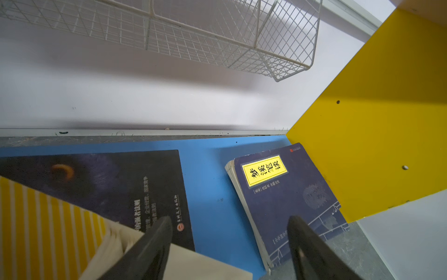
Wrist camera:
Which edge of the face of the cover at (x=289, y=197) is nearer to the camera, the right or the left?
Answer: The left edge
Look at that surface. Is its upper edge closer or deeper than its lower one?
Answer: Deeper
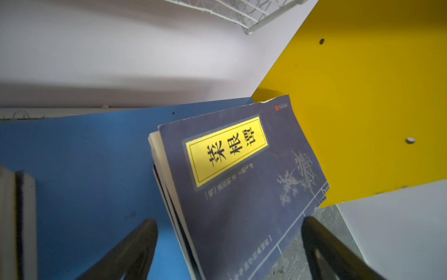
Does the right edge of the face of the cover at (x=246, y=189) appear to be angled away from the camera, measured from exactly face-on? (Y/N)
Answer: Y
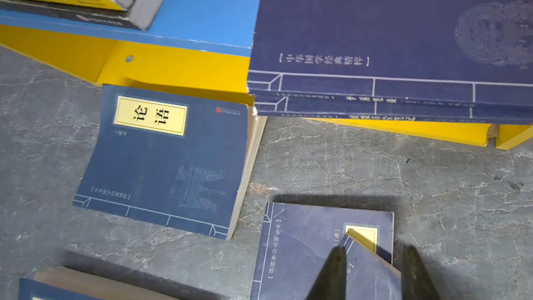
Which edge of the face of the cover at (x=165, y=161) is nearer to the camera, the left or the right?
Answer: The right edge
